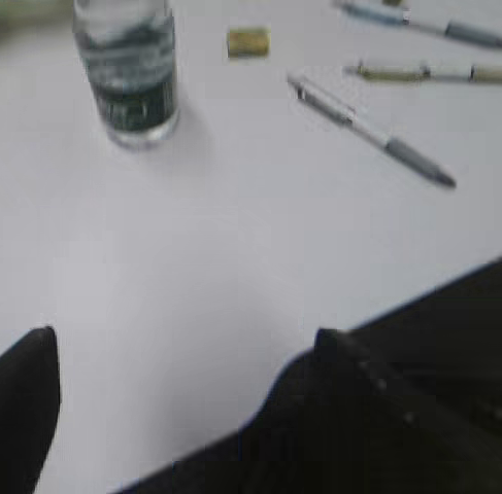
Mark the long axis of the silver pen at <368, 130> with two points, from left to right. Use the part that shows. <288, 77> and <455, 186>
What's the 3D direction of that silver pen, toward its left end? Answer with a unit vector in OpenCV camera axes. x=-0.77, y=-0.62, z=0.15
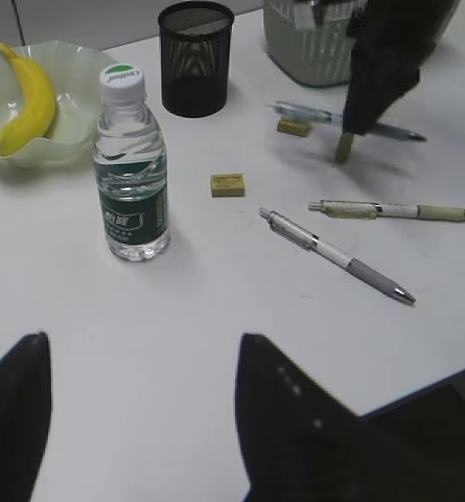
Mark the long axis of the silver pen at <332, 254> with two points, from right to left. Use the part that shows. <414, 302> and <258, 211>
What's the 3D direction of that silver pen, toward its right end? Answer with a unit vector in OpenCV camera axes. x=0.77, y=0.51, z=-0.38
